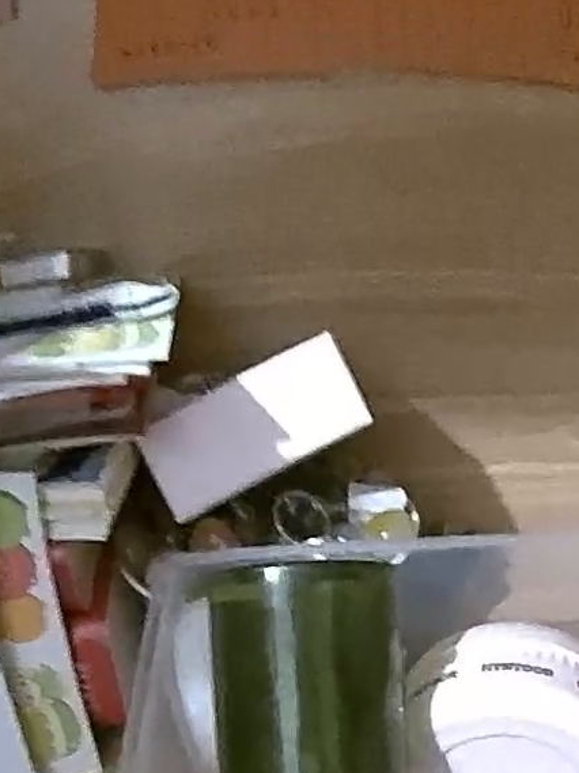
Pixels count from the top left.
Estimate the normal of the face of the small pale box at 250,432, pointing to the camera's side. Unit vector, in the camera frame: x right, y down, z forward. (-0.04, 0.06, -1.00)
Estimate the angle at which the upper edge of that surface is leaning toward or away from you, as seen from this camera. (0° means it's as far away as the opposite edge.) 6 deg toward me
